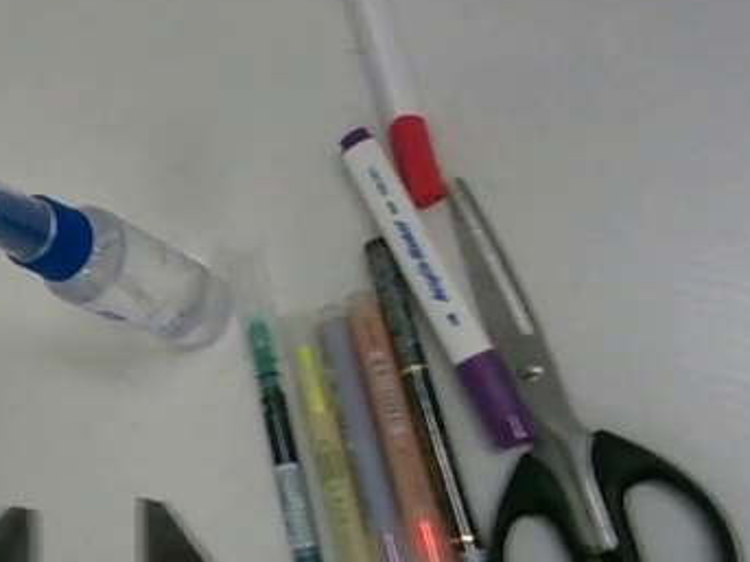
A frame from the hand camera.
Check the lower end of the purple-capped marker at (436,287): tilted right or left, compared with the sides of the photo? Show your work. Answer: Ends: lower (519,445); upper (353,131)
Result: Right.
